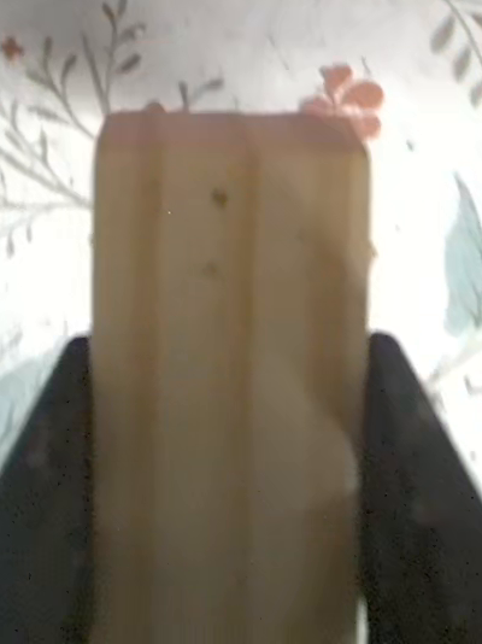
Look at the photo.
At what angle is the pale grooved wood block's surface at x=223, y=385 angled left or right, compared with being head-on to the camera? right by 3 degrees
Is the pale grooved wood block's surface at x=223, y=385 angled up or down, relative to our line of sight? down
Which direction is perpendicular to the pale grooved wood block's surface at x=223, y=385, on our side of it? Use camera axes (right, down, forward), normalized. (0.06, 0.37, -0.93)
